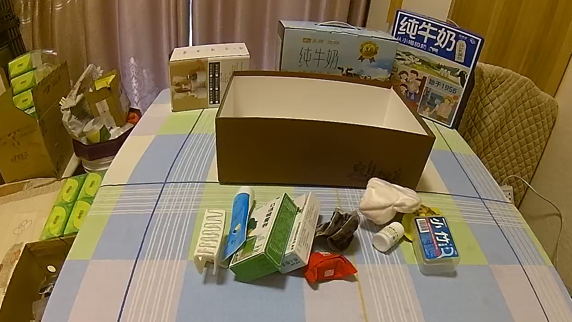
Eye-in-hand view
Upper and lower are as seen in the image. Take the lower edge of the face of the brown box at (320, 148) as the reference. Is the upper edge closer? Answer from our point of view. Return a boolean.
True

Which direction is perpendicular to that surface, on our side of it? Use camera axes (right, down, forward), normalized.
(0.03, 0.54, -0.84)

